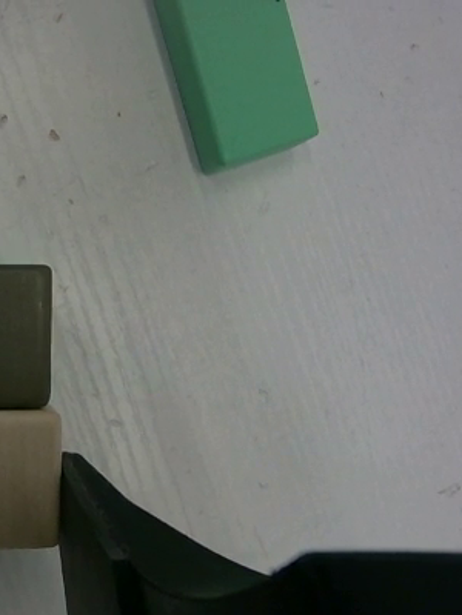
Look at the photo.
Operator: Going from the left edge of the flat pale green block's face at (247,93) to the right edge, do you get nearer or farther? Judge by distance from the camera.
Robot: farther
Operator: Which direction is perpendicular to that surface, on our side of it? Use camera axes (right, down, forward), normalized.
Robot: (0.40, 0.00, -0.92)
